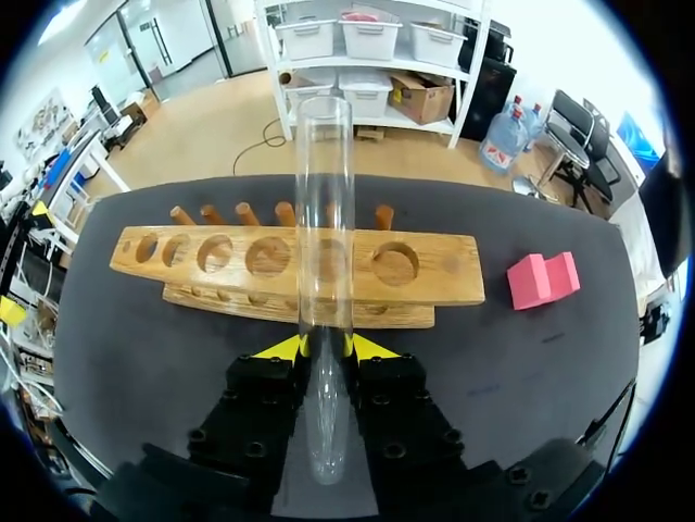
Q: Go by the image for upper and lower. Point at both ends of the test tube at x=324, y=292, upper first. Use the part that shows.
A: x=325, y=97 and x=328, y=484
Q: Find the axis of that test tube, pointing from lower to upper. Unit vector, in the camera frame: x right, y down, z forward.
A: [-0.01, -1.00, 0.01]
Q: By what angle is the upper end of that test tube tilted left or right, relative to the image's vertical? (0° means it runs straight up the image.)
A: 1° left
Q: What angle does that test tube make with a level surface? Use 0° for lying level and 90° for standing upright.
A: 23°
